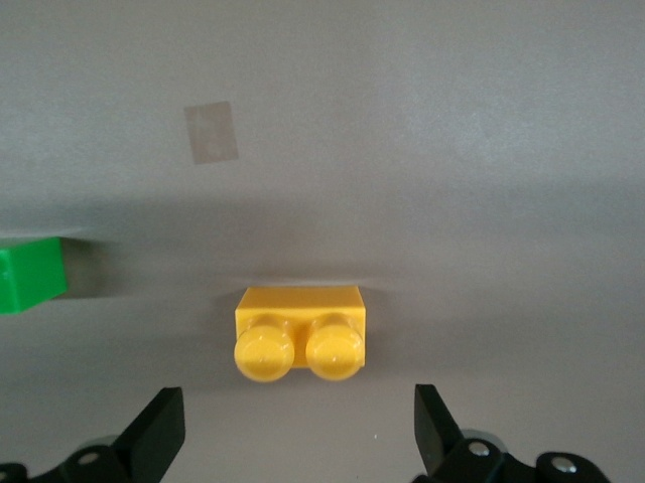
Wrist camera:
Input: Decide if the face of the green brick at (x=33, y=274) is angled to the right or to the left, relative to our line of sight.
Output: Right.
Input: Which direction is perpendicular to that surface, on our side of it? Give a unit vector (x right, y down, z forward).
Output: x=1.00, y=-0.06, z=0.06
